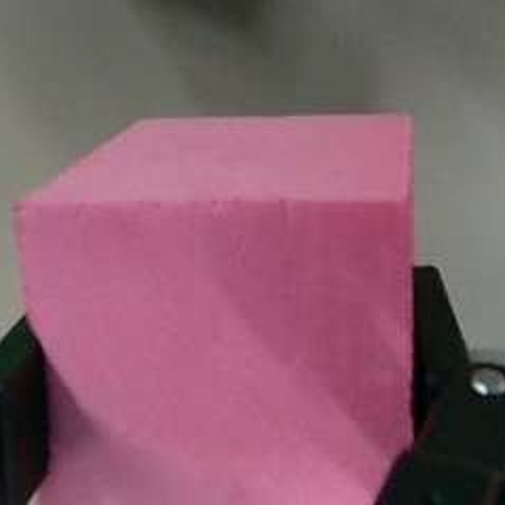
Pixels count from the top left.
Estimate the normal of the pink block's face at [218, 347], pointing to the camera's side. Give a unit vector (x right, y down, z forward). [-0.16, 0.40, -0.90]
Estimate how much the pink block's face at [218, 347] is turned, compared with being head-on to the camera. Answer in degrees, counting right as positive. -13
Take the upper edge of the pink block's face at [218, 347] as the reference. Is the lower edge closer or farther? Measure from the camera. farther
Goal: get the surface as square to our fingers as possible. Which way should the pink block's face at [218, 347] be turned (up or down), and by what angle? 0 deg
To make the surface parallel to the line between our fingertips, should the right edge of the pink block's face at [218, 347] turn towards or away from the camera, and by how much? turn it 7 deg away from the camera
